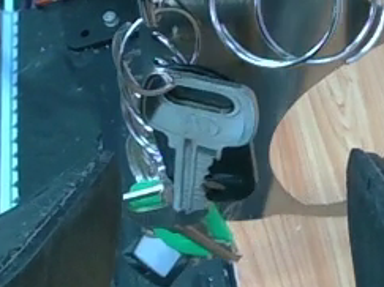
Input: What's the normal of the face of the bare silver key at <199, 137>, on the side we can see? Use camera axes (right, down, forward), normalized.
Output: [-0.15, 0.69, -0.71]
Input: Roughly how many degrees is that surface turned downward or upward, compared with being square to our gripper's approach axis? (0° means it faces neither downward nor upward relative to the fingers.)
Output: 11 deg upward.
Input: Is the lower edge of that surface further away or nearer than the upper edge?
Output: Further away.
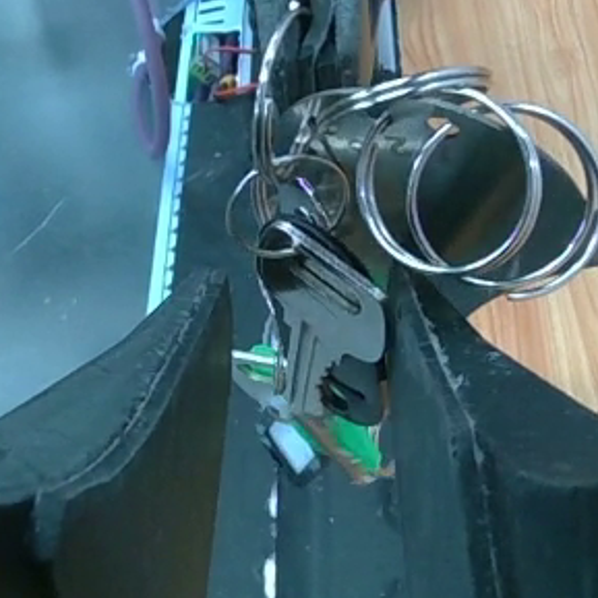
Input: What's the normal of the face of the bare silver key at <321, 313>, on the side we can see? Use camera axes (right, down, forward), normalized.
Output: [-0.33, 0.71, -0.62]
